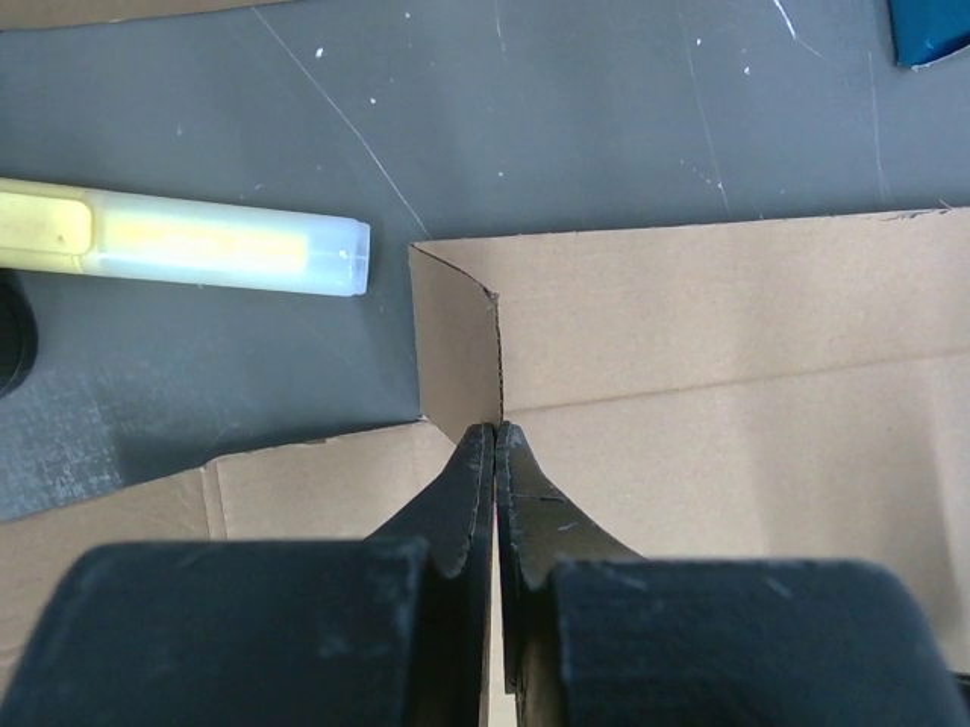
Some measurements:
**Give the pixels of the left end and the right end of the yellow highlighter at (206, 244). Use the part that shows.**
(0, 221) and (368, 263)

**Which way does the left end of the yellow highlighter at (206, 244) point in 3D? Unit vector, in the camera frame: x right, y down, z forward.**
x=-0.96, y=-0.07, z=-0.25

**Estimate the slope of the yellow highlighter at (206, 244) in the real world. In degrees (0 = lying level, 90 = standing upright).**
2°

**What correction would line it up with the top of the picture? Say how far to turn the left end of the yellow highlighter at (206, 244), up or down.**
Turn it 7° down

